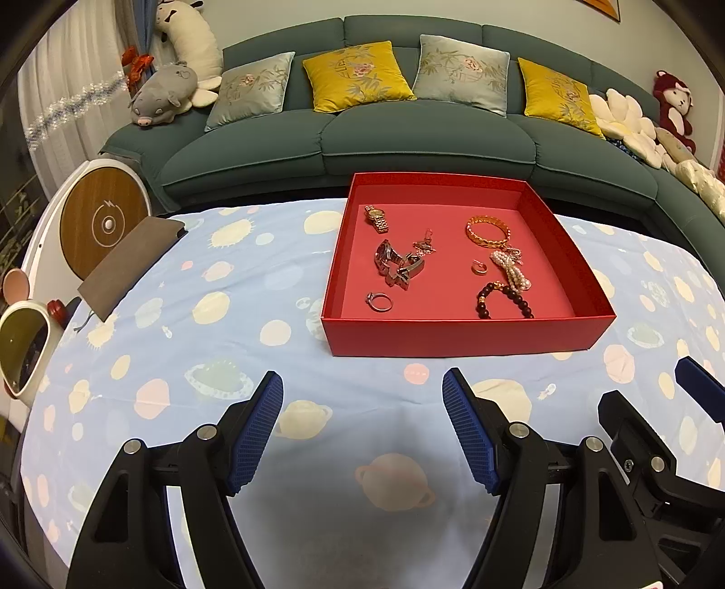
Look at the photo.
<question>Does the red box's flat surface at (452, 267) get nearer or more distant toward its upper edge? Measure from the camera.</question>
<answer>more distant</answer>
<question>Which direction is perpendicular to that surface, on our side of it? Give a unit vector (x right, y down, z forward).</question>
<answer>x=-0.08, y=-0.66, z=-0.74</answer>
